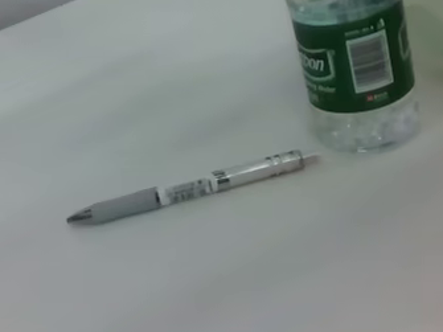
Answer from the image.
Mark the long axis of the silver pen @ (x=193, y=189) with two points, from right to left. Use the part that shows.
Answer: (x=317, y=155) and (x=68, y=223)
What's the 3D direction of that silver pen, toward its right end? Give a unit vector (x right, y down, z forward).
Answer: [0.96, -0.26, -0.05]
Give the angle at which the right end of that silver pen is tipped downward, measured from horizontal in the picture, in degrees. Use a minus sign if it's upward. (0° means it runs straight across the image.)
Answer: -15
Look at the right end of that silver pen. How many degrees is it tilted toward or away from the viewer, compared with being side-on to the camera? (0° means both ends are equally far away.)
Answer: toward by 5 deg
